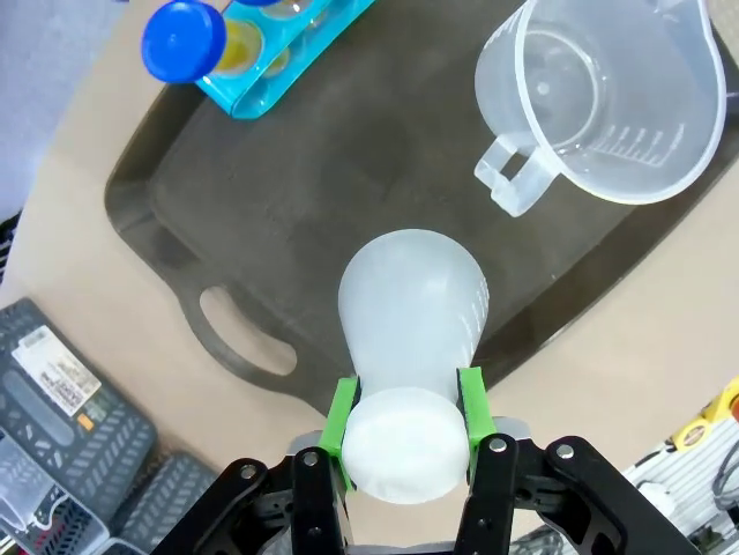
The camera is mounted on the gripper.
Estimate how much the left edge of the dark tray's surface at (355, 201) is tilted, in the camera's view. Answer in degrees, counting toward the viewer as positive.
-7
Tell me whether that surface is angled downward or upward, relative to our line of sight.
down
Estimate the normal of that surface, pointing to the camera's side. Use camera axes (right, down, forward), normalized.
[-0.08, 0.37, -0.92]
